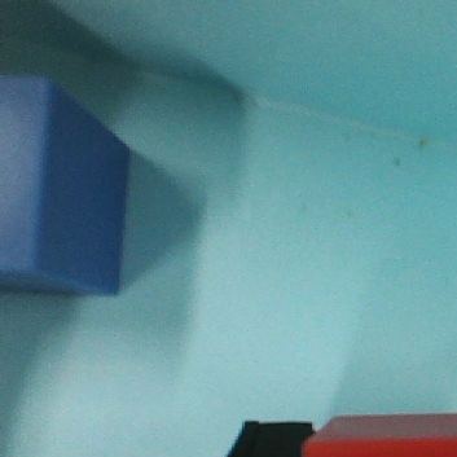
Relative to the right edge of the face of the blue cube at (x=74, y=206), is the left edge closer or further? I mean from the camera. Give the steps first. Normal (right, down, forward): (0.97, 0.02, -0.26)
Result: Closer
